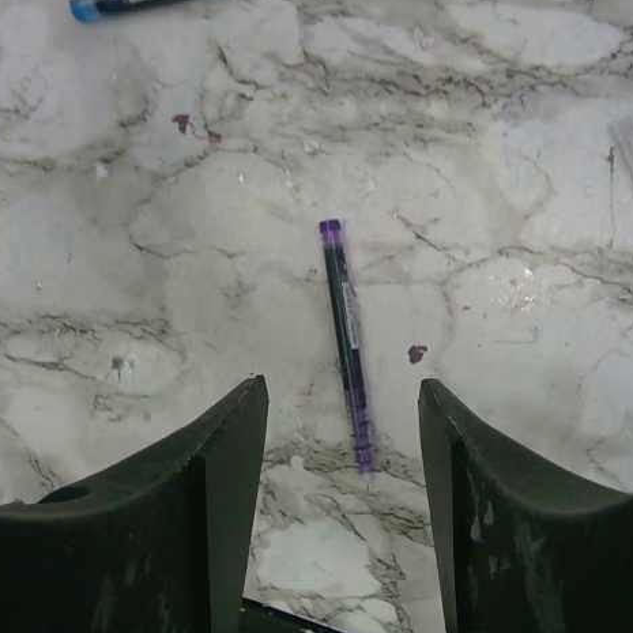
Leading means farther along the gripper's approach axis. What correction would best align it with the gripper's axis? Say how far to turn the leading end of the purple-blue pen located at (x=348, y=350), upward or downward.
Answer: Turn it 43 degrees downward.
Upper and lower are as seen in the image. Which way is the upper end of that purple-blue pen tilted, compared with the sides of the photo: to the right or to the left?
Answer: To the left.
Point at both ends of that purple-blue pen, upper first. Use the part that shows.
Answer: (x=329, y=219) and (x=368, y=483)
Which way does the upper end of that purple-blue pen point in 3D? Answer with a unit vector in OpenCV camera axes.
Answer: [-0.15, -0.99, -0.03]
